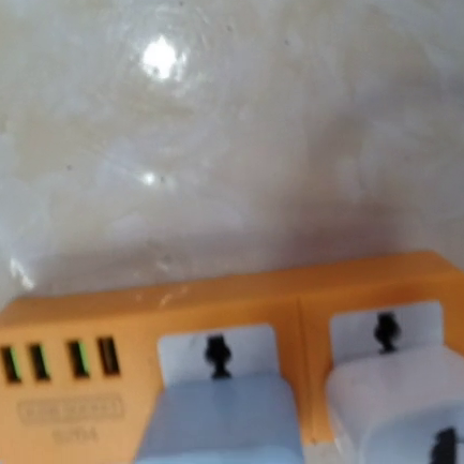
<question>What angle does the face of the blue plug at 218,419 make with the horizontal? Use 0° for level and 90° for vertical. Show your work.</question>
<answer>Normal (right, down, forward): (-0.12, -0.98, -0.17)
Up: (-0.02, 0.16, -0.99)
Result: 89°</answer>
